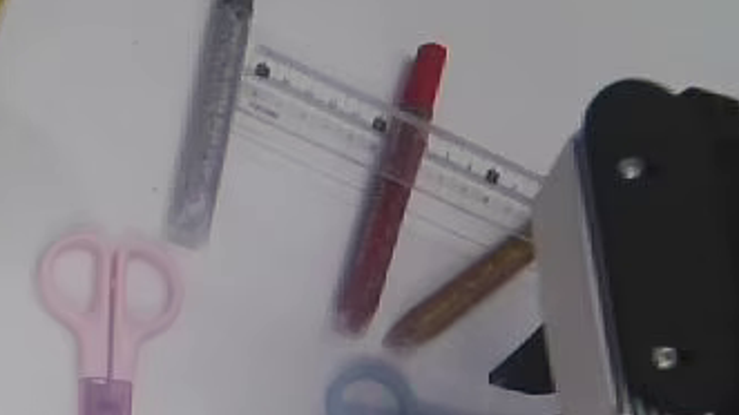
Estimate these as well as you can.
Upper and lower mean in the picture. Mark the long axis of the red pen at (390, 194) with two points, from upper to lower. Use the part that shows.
(435, 44) and (350, 333)
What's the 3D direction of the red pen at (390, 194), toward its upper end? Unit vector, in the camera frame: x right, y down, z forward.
x=0.21, y=-0.80, z=0.56
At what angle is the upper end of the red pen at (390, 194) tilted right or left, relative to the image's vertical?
Right by 16 degrees
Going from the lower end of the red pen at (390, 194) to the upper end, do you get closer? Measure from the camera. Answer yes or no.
No
